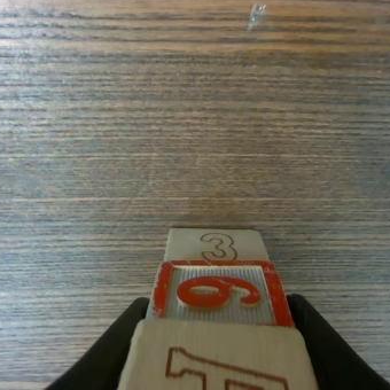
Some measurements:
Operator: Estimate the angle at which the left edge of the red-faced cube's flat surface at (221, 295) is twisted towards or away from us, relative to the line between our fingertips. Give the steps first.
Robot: Normal (right, down, forward): x=0.01, y=-0.94, z=-0.33
Line between the fingertips: x=1.00, y=0.01, z=-0.07
Result: 1° towards
